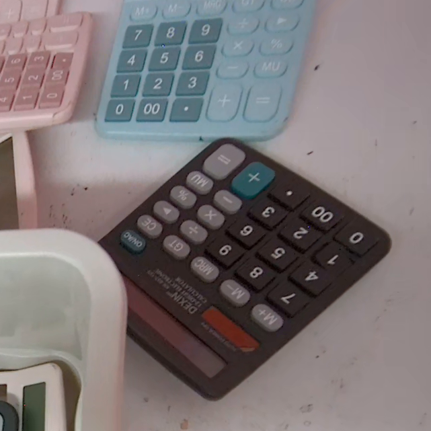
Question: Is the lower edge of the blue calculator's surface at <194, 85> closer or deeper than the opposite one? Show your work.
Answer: Normal (right, down, forward): x=0.14, y=-0.40, z=-0.91
Result: Closer

